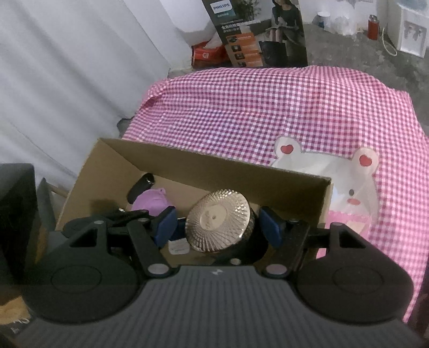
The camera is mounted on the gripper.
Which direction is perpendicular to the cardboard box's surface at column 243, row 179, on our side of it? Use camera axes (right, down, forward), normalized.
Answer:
x=-0.41, y=0.85, z=-0.34
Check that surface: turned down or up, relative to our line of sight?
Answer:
Down
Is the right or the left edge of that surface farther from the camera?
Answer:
The left edge
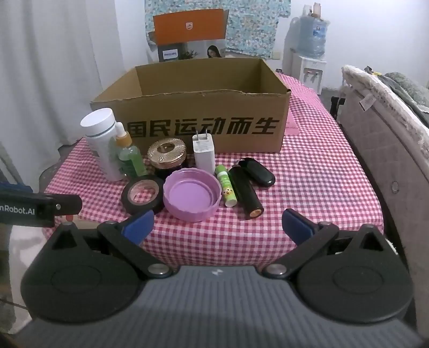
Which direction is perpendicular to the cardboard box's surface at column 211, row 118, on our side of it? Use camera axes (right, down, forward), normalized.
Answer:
x=-0.06, y=0.75, z=-0.66
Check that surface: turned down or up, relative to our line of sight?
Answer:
Down
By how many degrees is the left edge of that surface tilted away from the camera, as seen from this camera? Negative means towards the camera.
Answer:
5
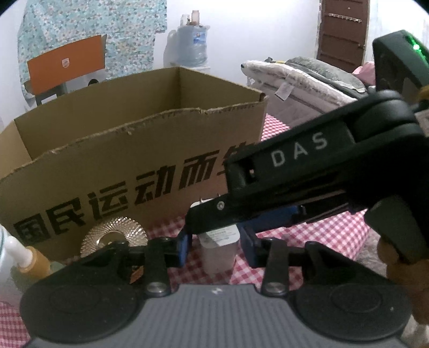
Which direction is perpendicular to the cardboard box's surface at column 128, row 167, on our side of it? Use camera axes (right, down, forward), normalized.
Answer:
x=0.51, y=0.58, z=-0.64
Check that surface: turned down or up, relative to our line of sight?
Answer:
Down
